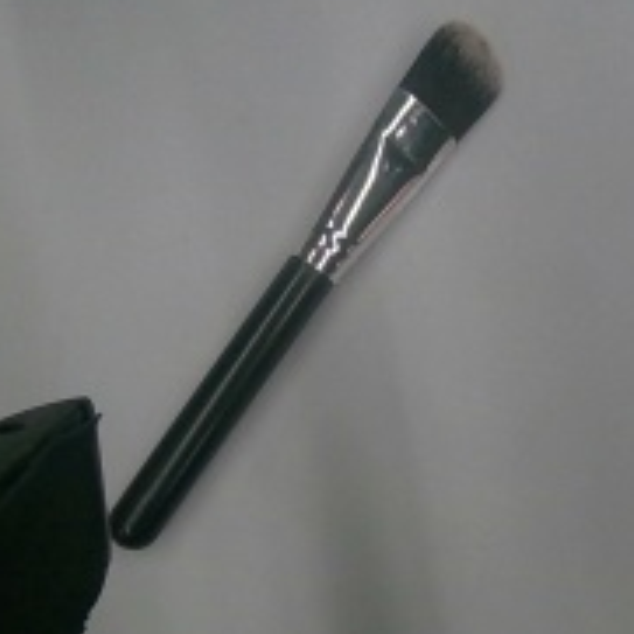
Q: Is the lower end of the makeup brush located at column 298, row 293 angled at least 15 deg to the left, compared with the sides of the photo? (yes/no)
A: Yes.
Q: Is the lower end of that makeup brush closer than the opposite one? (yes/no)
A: Yes.
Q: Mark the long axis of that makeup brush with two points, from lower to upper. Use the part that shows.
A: column 118, row 543 and column 484, row 37
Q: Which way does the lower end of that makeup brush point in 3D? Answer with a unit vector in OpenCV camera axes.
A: (-0.58, 0.81, -0.11)
